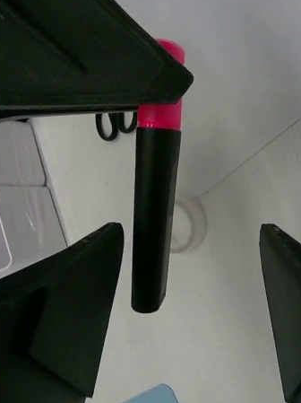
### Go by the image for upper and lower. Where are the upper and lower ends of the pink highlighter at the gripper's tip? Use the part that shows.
[160, 98] and [146, 312]

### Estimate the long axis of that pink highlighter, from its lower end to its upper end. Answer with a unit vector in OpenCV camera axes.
(0.06, -0.98, -0.18)

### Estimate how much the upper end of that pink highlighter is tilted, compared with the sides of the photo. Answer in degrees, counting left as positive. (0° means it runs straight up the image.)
-4

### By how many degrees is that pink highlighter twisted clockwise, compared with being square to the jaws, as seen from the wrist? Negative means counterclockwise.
7

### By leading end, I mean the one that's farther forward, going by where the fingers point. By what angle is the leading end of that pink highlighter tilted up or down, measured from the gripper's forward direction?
Up by 48°.

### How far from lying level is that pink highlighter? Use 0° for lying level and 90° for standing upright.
4°.

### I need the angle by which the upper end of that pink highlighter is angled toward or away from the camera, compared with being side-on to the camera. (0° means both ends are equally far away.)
Toward the camera by 12°.

